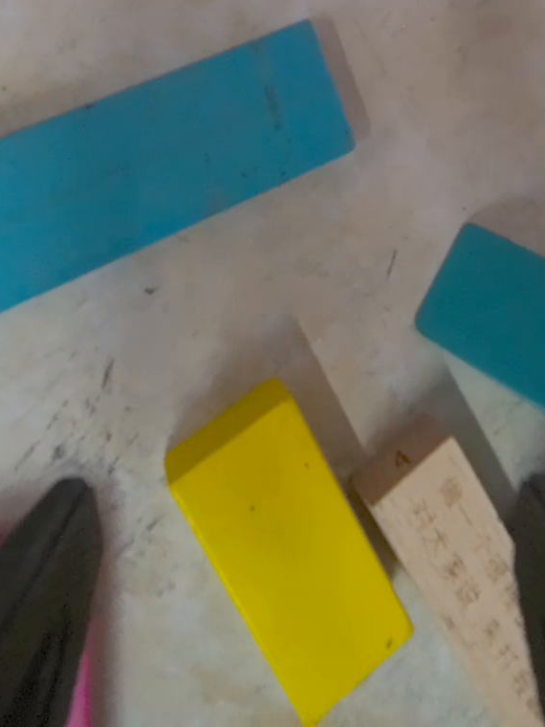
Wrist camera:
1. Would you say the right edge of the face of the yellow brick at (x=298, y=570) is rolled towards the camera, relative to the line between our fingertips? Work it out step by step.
Normal (right, down, forward): (0.25, 0.28, -0.93)
Line between the fingertips: (1.00, 0.00, -0.05)
Result: No.
